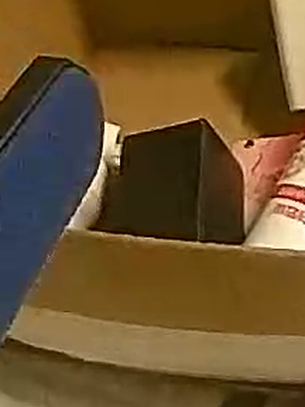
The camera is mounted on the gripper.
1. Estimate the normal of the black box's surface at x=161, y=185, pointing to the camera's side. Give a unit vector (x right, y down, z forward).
(-0.46, -0.52, -0.72)
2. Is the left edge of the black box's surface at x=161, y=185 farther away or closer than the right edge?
Farther away
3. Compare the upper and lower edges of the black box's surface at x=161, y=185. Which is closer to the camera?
The lower edge
